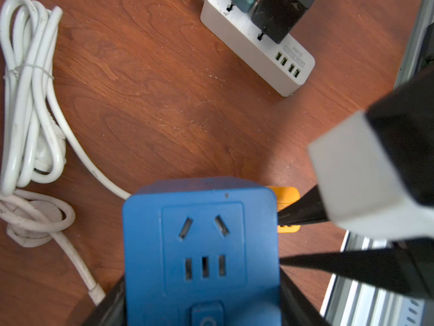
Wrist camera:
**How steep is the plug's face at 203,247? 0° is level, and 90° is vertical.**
7°.

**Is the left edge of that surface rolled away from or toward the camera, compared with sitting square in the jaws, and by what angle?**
6° toward the camera.

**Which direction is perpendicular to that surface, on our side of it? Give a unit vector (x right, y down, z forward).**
(0.17, -0.05, -0.98)

